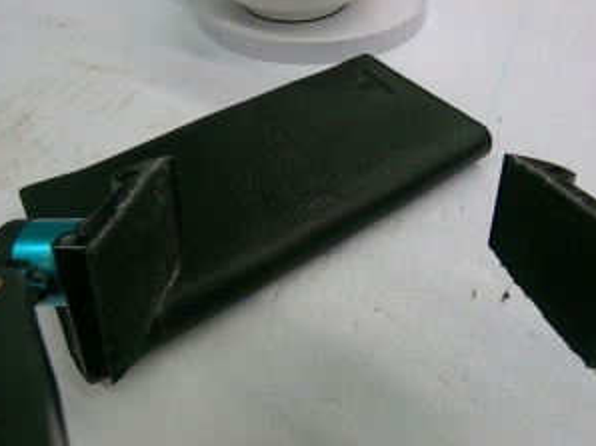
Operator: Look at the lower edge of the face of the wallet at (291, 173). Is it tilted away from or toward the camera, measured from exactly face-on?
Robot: toward
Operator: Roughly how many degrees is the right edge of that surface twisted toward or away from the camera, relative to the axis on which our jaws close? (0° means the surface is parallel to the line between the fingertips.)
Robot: toward by 2 degrees
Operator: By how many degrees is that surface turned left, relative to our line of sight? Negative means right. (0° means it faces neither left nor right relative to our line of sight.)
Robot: 3
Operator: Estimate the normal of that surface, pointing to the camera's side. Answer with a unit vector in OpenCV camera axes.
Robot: (-0.02, -0.63, -0.78)
